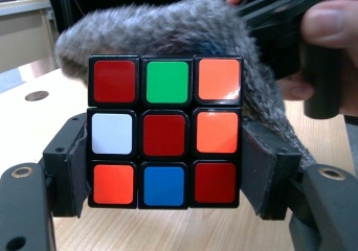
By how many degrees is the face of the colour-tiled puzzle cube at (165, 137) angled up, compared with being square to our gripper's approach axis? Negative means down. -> 15
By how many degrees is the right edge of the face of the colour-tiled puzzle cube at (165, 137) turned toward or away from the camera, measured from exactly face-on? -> 4 degrees away
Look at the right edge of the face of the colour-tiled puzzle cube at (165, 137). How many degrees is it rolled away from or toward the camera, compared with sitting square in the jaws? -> 3 degrees toward
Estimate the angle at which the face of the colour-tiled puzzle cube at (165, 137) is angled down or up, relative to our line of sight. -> 6 degrees down
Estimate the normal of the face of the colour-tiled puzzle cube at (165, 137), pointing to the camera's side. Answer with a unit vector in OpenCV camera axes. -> x=0.13, y=0.05, z=-0.99
